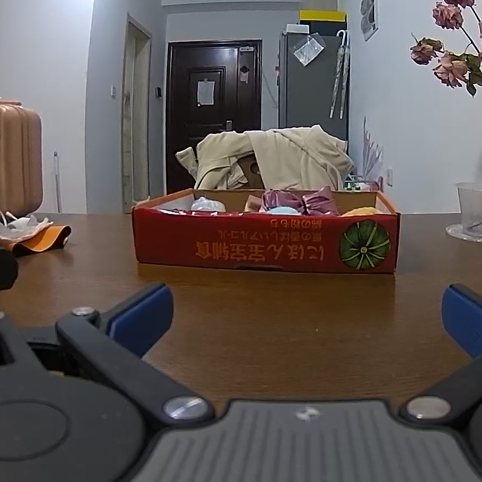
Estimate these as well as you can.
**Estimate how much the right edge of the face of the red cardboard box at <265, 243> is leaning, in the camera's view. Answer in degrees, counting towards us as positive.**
11

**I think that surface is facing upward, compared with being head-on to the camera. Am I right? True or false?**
False

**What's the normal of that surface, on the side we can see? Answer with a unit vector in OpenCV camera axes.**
x=-0.23, y=0.31, z=-0.92

